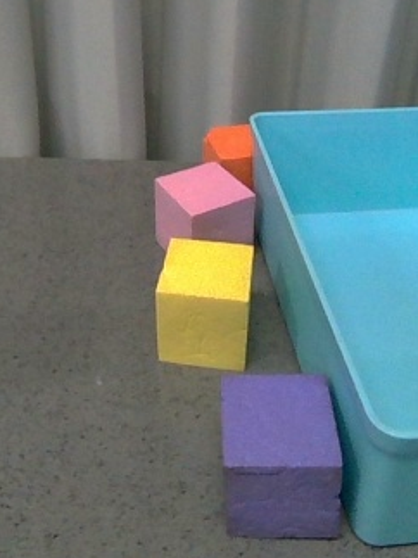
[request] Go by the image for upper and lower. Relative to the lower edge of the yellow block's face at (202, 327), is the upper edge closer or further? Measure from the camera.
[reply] closer
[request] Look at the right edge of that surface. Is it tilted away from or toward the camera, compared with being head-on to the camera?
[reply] toward the camera
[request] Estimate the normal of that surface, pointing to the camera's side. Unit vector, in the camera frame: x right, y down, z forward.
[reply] (-0.13, 0.65, -0.75)
